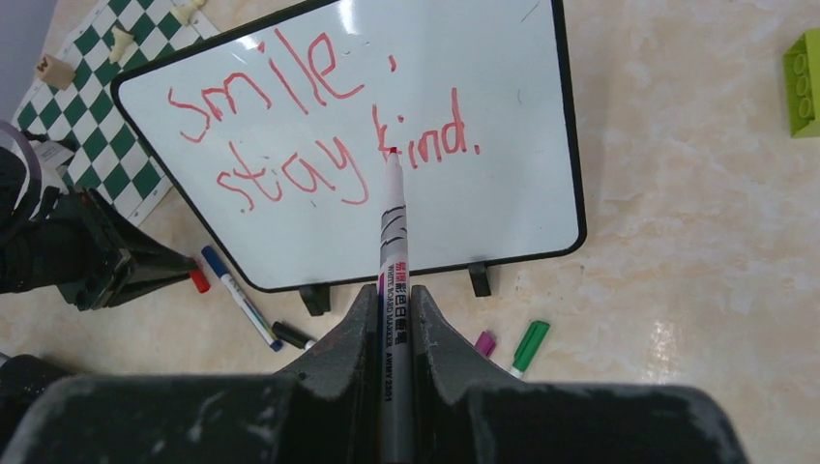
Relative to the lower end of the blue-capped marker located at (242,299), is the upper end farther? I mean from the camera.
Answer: Yes
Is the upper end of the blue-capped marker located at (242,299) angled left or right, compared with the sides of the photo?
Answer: Left
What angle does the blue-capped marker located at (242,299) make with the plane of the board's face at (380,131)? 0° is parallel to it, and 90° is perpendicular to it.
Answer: 36°
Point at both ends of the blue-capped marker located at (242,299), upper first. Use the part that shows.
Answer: (204,247) and (279,350)
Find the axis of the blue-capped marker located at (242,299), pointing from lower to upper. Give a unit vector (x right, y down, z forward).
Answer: [-0.66, -0.65, 0.37]
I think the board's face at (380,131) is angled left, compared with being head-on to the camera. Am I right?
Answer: Yes
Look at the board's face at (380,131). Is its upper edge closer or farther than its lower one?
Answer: Closer
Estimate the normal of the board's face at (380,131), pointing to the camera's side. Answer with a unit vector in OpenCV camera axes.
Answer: [-0.15, 0.60, -0.78]
